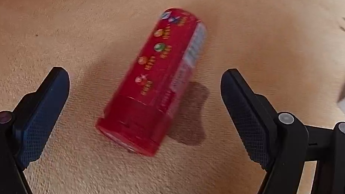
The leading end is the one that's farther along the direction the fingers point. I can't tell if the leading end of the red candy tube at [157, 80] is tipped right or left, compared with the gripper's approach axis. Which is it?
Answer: Right.
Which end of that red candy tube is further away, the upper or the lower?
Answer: Upper.
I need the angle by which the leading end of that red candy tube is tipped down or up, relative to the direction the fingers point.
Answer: Up by 29°.
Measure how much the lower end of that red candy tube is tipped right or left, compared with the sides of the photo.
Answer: Left by 29°.
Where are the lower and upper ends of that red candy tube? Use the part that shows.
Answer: [119, 145] and [192, 13]
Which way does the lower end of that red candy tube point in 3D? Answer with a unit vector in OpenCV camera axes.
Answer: (-0.39, 0.82, -0.42)
